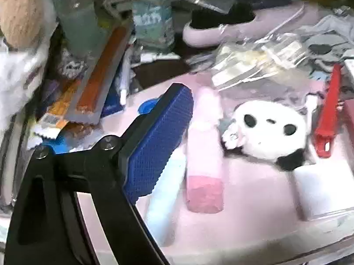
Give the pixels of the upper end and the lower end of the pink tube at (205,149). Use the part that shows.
(209,84) and (204,213)

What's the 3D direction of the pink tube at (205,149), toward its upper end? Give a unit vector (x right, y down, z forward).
x=0.14, y=-0.87, z=0.47

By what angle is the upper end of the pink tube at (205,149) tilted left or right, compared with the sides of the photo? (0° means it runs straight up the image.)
Right by 2°.

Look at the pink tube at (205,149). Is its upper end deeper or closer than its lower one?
Deeper.

